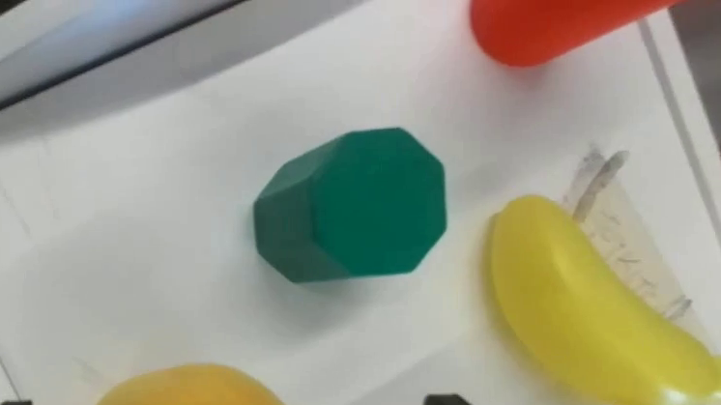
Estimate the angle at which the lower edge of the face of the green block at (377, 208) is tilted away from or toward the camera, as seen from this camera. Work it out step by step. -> Normal (right, down, forward): [0.45, -0.10, -0.89]
Result: toward the camera by 6 degrees
